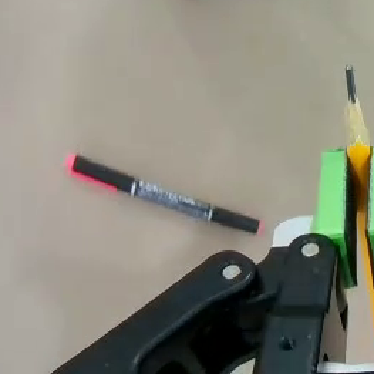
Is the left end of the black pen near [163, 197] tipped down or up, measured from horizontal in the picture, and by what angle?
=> 19 degrees up.
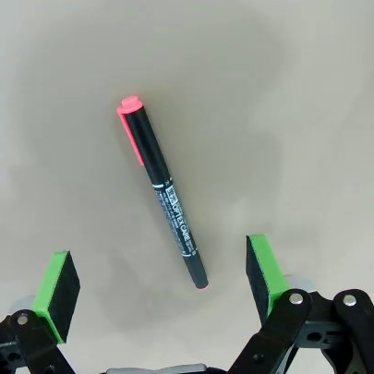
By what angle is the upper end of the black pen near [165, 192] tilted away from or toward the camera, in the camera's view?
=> 33 degrees toward.
